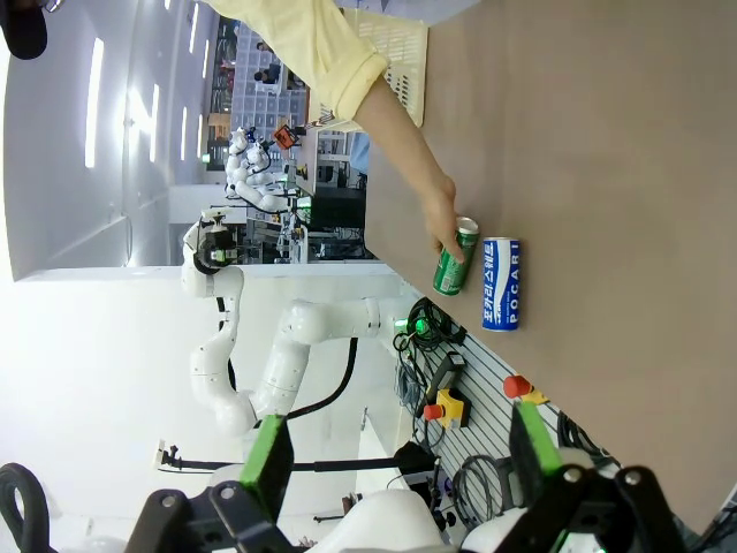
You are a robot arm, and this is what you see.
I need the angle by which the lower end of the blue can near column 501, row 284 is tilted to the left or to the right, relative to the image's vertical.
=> 4 deg left.
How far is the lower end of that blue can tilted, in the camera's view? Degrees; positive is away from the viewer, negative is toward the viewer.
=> 4
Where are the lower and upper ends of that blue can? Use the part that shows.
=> column 497, row 331 and column 504, row 238
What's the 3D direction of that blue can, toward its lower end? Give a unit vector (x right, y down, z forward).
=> (-0.04, 1.00, 0.07)
